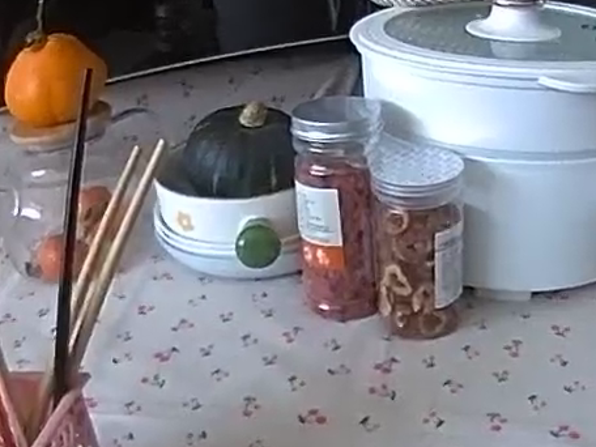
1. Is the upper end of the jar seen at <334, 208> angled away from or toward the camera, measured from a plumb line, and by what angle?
away by 1 degree
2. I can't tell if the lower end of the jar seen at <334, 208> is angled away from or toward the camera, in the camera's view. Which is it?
away
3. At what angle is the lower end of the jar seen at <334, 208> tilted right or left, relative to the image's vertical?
right by 3 degrees
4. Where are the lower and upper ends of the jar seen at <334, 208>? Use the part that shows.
<340, 319> and <328, 98>
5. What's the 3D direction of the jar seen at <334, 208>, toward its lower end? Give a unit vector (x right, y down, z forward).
x=0.08, y=0.91, z=0.40
